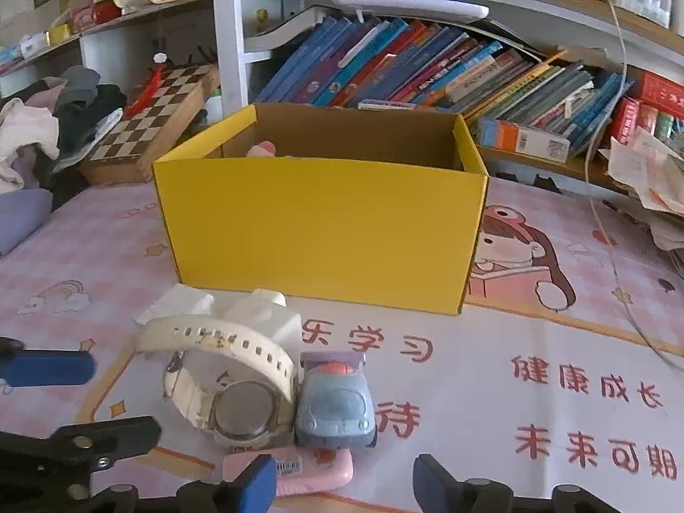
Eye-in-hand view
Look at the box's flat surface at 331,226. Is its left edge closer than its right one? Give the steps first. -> Normal (right, down, forward): x=-0.17, y=0.53, z=-0.83
Result: No
